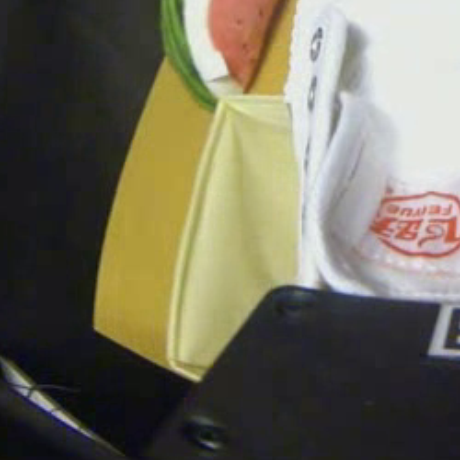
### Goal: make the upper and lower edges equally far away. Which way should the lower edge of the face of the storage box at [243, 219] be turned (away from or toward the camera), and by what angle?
turn it toward the camera by 7°

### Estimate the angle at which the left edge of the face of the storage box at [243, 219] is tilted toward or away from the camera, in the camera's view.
toward by 38°

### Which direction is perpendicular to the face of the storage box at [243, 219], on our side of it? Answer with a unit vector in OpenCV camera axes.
x=0.60, y=0.12, z=-0.79

